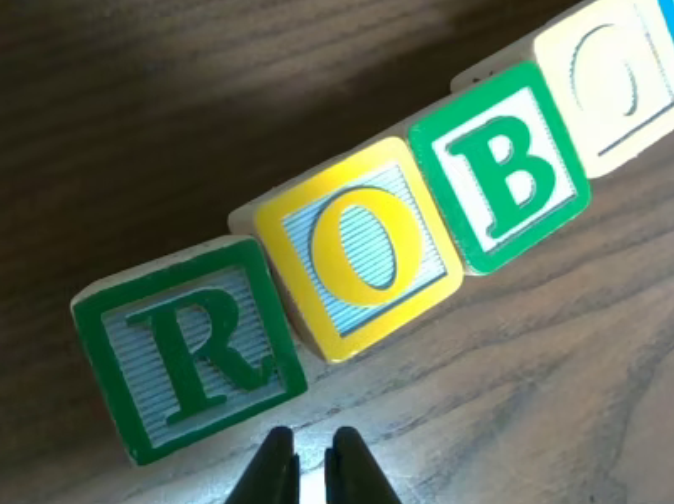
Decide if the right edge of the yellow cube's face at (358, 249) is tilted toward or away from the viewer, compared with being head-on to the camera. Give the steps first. Normal (right, down, forward): (0.32, 0.02, -0.95)
Result: Away.
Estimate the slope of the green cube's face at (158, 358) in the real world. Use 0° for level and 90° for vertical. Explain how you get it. Normal (right, down, forward): (0.32, 0.02, -0.95)
Up: (0.33, 0.03, -0.94)
Result: 1 deg.
